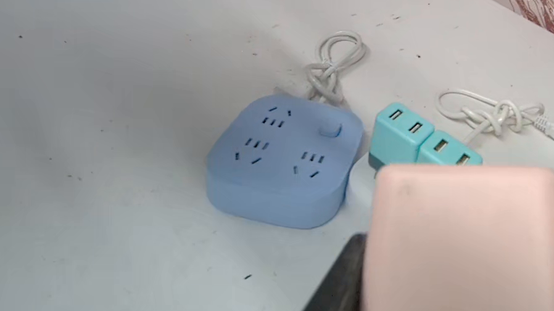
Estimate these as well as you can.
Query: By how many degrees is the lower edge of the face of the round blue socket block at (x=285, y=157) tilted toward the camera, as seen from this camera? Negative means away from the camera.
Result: 46
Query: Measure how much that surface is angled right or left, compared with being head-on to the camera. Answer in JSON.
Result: {"direction": "right", "degrees": 1}
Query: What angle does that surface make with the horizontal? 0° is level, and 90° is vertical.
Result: 1°
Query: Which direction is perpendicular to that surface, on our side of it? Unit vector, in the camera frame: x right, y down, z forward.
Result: (0.00, -0.72, -0.69)
